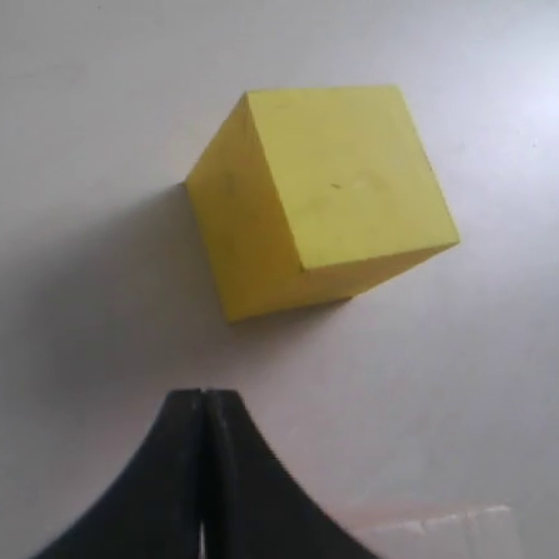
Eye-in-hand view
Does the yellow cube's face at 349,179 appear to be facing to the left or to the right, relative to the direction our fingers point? Right.
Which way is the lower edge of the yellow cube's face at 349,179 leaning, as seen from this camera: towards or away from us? Towards.
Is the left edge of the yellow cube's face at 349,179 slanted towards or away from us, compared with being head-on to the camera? Towards.
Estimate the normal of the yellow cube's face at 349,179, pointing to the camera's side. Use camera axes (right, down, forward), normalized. [0.44, -0.32, -0.83]
